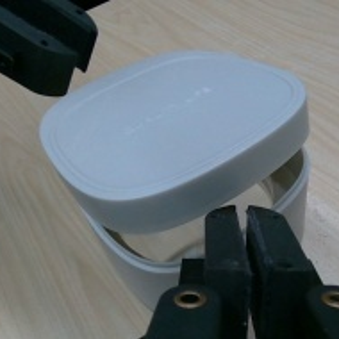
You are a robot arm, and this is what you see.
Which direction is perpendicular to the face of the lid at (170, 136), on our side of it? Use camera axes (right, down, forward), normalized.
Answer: [-0.28, -0.72, -0.63]
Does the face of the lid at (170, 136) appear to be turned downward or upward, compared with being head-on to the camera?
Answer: Upward.
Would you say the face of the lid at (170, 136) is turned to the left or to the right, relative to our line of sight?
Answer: To the left.
